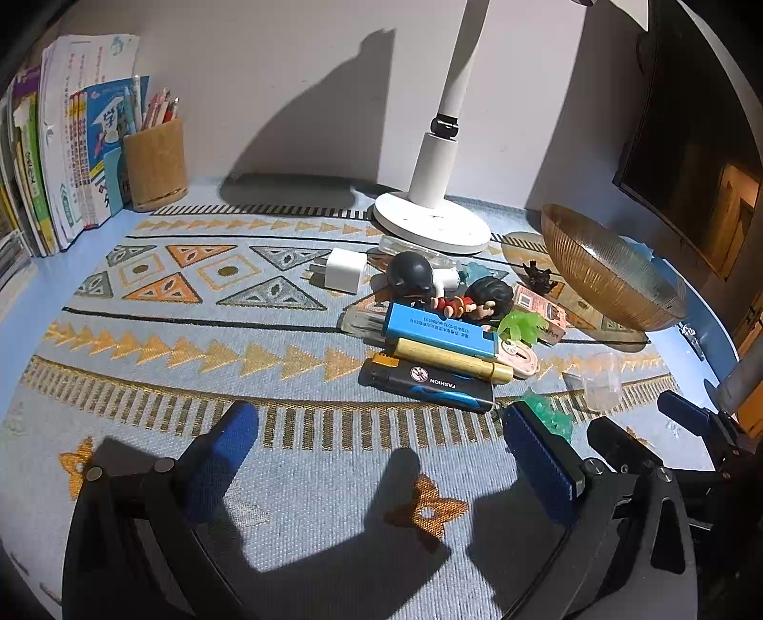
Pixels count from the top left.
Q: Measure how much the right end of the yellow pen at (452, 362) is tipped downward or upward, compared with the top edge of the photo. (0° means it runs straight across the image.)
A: down by 15°
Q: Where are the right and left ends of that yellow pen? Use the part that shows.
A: (513, 378) and (390, 345)
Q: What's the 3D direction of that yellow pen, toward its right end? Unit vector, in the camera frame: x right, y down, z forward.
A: [0.96, 0.27, -0.04]
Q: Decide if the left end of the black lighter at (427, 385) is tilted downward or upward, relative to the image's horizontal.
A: up
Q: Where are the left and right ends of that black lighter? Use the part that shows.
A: (360, 367) and (494, 401)
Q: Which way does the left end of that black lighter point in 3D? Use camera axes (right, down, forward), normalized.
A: [-0.96, -0.26, 0.04]
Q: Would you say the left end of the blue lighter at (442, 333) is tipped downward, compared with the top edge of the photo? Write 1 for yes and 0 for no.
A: 0
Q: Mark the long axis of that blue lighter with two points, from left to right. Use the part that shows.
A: (386, 315) and (497, 350)
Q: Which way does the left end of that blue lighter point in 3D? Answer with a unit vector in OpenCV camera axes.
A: [-0.95, -0.30, 0.04]
